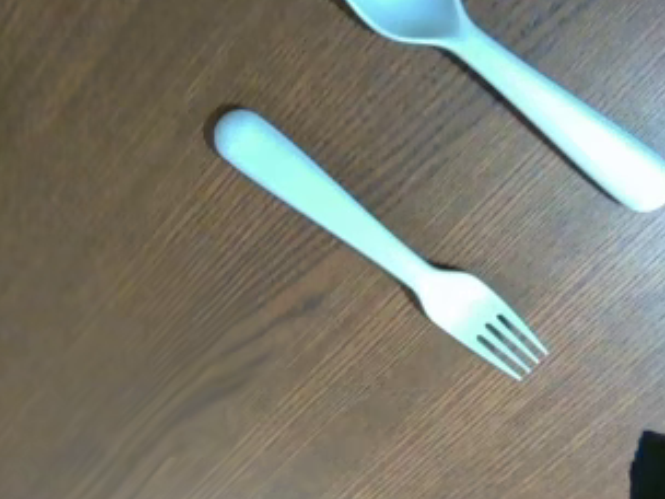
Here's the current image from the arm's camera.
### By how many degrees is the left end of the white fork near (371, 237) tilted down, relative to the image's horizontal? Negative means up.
-38

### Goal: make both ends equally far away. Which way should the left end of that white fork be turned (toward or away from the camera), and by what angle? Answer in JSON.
{"turn": "away", "degrees": 16}

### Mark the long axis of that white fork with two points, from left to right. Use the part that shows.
(218, 120) and (536, 364)

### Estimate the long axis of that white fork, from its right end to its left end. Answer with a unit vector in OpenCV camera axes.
(-0.77, -0.59, -0.23)

